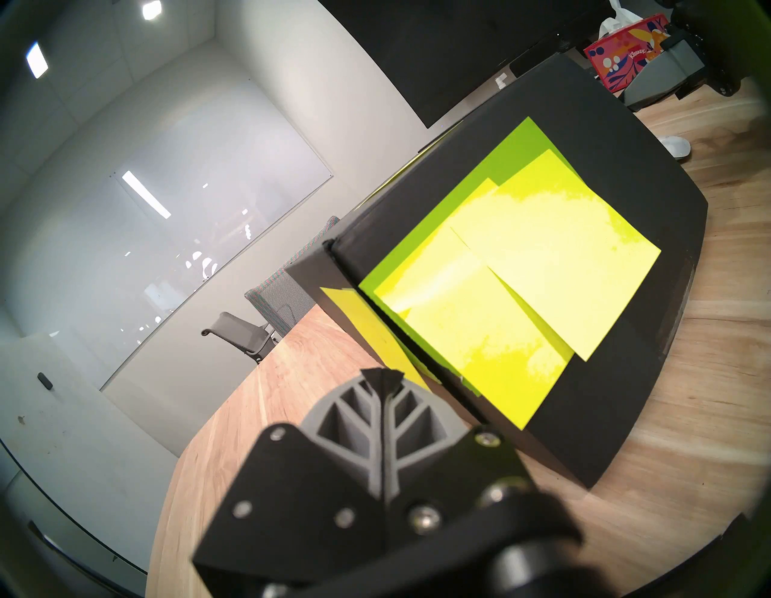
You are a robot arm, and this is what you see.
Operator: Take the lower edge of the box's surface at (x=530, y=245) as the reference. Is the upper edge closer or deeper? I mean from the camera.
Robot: deeper
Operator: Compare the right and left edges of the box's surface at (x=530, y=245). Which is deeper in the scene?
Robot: right
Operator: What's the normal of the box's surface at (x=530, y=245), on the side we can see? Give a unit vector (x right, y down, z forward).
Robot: [0.10, -0.12, -0.99]
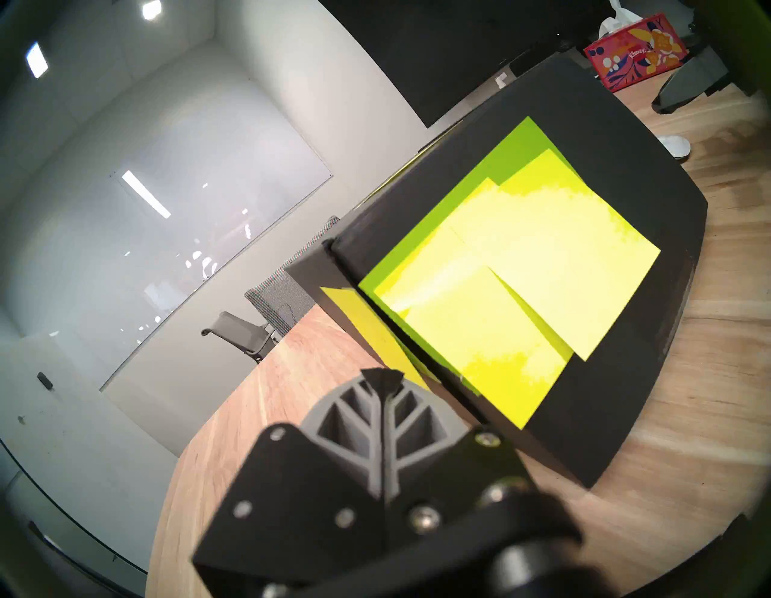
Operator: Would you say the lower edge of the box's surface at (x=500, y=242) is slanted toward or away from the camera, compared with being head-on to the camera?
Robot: toward
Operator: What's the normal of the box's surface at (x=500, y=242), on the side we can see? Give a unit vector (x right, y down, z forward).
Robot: [0.10, -0.25, -0.96]
